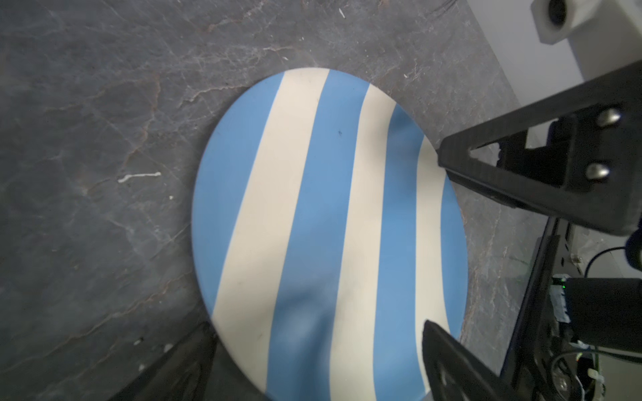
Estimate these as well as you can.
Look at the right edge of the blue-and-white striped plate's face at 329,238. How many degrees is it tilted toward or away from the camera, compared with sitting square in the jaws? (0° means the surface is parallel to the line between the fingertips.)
29 deg away
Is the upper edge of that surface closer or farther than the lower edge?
farther
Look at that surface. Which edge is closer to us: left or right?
left
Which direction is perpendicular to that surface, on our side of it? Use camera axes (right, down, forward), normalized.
[0.51, -0.26, -0.82]
